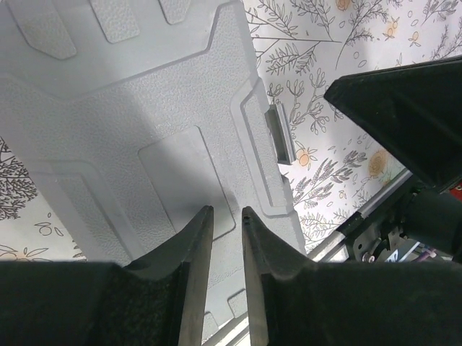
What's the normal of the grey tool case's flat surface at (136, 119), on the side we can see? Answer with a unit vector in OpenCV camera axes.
[0.41, 0.27, -0.87]

